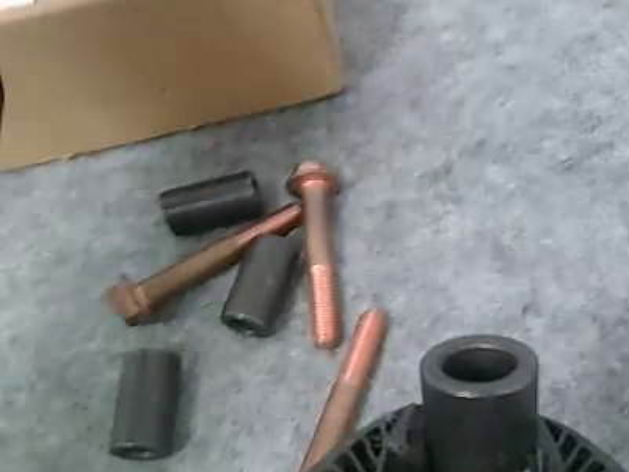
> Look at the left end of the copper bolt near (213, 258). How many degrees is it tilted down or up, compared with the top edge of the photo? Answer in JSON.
{"direction": "down", "degrees": 30}
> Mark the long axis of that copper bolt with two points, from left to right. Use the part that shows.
(116, 313) and (301, 207)
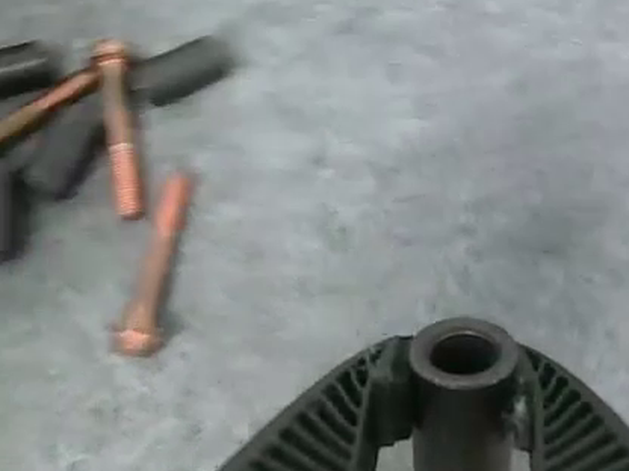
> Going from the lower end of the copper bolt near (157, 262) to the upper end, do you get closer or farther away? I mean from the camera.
farther away
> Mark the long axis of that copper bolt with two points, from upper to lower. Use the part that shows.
(183, 171) and (131, 356)
